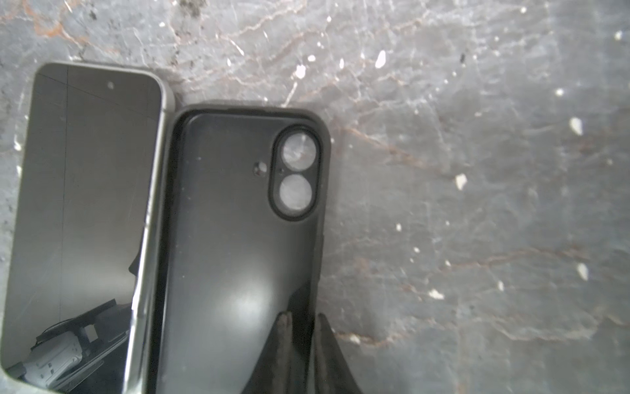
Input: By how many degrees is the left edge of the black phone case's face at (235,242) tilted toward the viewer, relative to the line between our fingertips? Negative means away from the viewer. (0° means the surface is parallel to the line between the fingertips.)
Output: -5
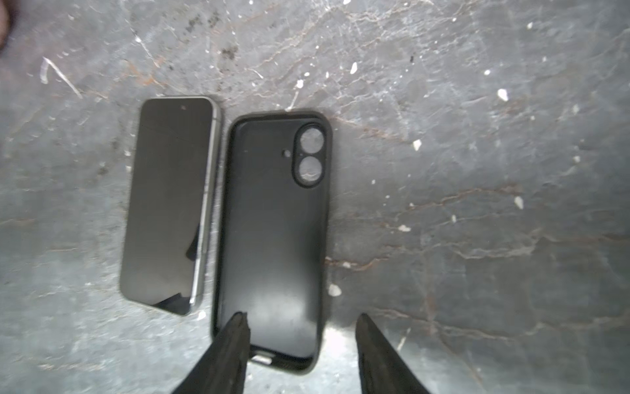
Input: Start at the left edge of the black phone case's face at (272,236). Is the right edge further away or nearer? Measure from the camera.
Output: nearer
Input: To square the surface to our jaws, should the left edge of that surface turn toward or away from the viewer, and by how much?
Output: turn it 13° toward the viewer
